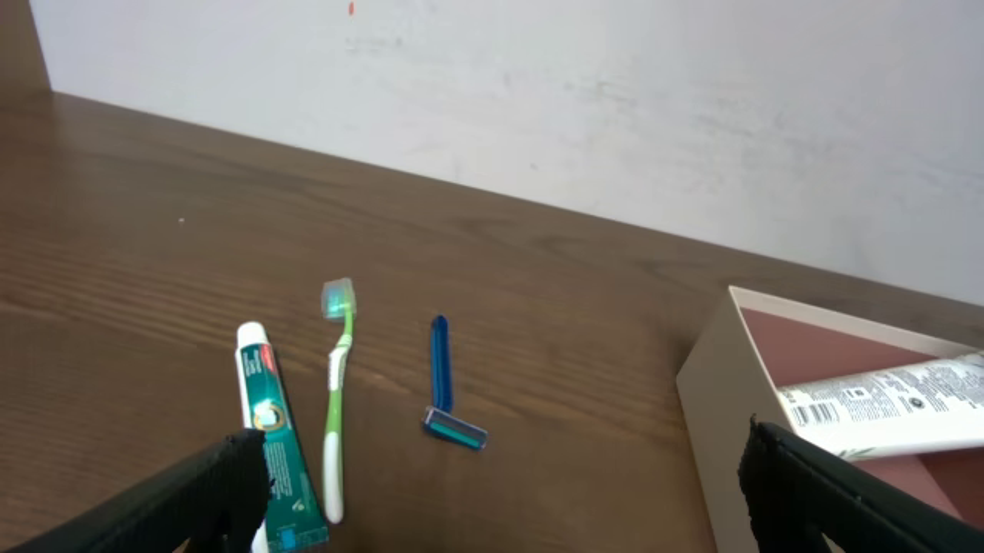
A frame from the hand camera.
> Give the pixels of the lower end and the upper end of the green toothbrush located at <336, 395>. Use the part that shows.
<327, 523> and <345, 278>
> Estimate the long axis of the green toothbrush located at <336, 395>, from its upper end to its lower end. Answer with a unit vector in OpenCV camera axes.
x=0.19, y=0.57, z=-0.80
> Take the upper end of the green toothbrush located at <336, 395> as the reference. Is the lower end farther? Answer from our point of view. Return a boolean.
False
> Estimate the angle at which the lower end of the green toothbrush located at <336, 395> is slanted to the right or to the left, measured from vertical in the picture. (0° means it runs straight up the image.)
To the left by 4 degrees
